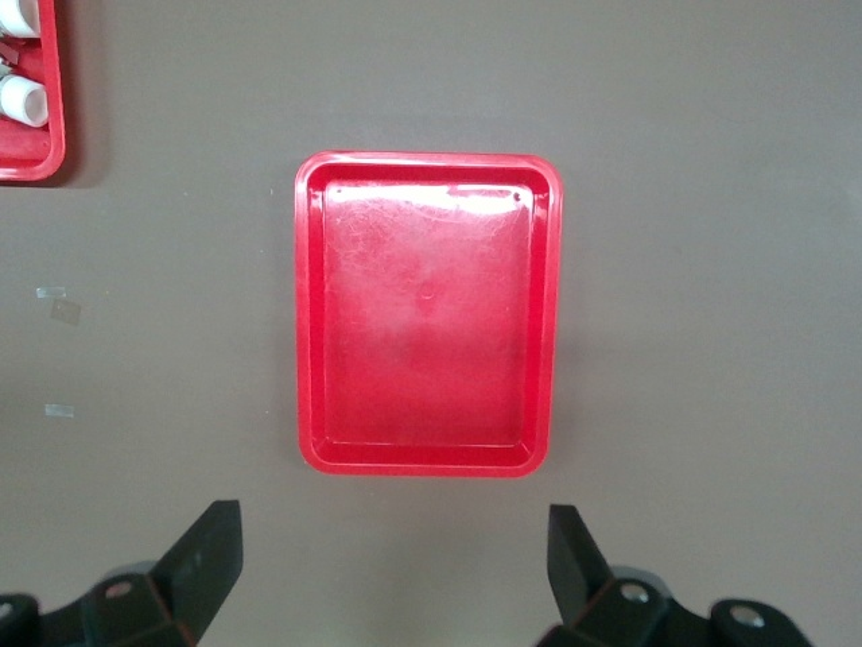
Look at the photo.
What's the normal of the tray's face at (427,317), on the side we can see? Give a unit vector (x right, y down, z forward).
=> x=0.00, y=0.15, z=-0.99
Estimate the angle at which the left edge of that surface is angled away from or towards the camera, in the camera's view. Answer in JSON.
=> {"direction": "away", "degrees": 1}
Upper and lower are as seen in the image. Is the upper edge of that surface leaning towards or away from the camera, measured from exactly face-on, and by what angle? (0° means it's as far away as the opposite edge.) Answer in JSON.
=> {"direction": "towards", "degrees": 8}
